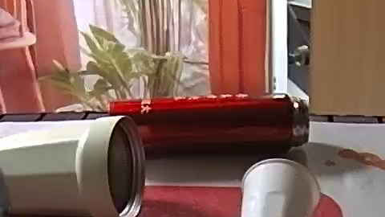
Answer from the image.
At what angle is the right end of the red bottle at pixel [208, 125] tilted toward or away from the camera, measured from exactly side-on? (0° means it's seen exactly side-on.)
Toward by 2°.
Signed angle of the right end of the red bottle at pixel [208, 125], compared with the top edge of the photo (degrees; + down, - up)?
0
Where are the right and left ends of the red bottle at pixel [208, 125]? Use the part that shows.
[309, 127] and [107, 126]
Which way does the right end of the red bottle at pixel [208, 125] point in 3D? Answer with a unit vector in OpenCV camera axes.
(1.00, 0.00, -0.05)
